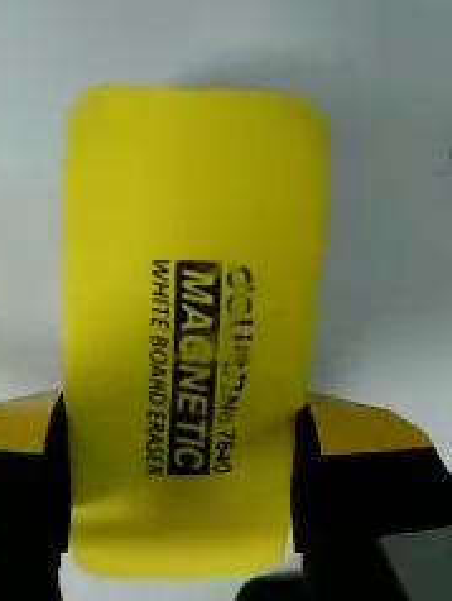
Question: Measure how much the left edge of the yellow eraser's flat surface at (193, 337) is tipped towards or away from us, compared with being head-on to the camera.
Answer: Towards by 6°.

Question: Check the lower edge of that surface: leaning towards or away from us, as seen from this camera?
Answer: Away.

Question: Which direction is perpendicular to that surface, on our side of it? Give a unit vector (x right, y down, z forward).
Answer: [0.17, 0.22, -0.96]

